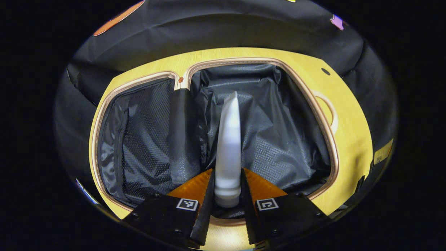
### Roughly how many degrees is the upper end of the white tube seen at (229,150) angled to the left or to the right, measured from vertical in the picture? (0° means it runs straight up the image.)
To the right by 3 degrees.

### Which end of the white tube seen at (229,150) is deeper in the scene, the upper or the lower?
The upper end.

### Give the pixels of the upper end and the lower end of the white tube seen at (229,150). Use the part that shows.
(232,91) and (226,208)

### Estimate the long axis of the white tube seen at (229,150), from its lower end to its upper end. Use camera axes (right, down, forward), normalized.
[0.07, -0.87, 0.49]

